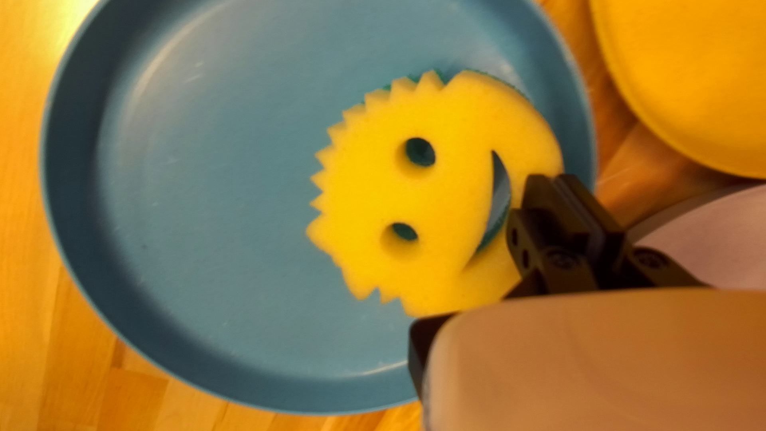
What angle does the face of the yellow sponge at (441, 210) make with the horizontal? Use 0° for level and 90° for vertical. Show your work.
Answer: Normal (right, down, forward): [-0.13, 0.29, -0.95]
Up: [0.07, 0.45, -0.89]
Result: 15 degrees
